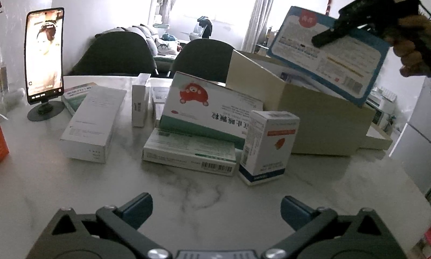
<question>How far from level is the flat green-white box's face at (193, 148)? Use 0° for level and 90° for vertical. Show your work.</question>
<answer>Normal (right, down, forward): x=0.19, y=-0.85, z=-0.50
Up: x=0.19, y=-0.86, z=-0.47
Result: 2 degrees.</answer>
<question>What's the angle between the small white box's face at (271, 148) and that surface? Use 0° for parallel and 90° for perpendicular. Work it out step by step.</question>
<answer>Normal (right, down, forward): x=0.45, y=0.37, z=-0.81
Other normal: x=0.19, y=-0.85, z=-0.50
Result: 80 degrees.</answer>
